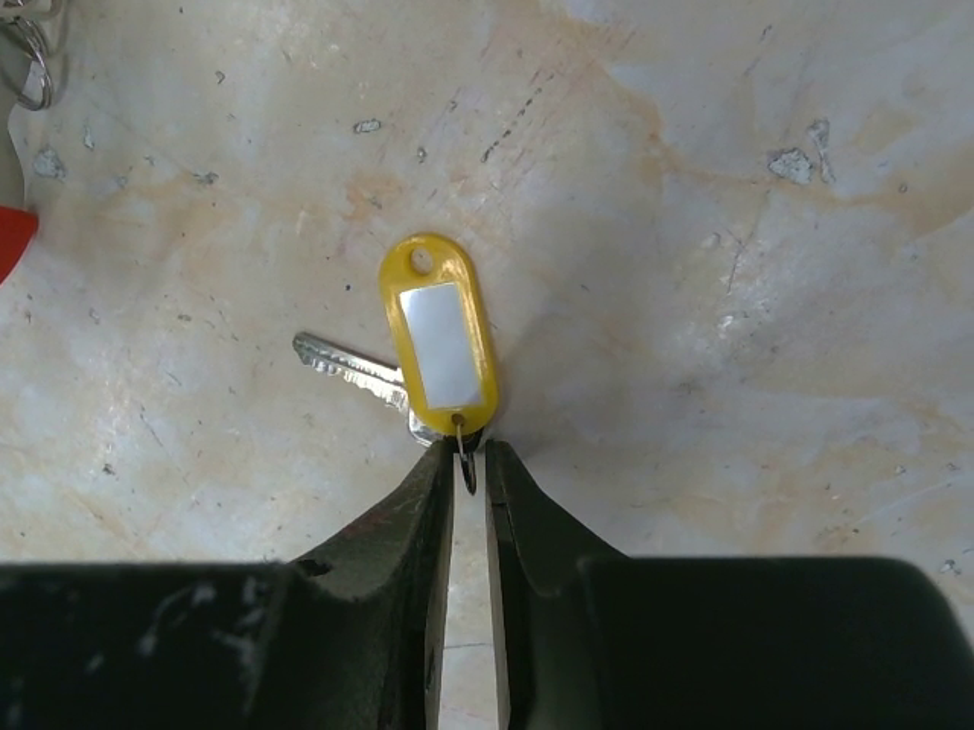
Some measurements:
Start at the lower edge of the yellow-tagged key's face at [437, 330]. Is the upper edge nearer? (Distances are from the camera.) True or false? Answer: true
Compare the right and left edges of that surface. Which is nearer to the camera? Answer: the right edge
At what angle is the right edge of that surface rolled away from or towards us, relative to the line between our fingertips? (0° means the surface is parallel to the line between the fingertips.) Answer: 11° towards us
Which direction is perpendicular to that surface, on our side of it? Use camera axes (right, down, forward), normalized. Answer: [-0.17, 0.37, -0.91]
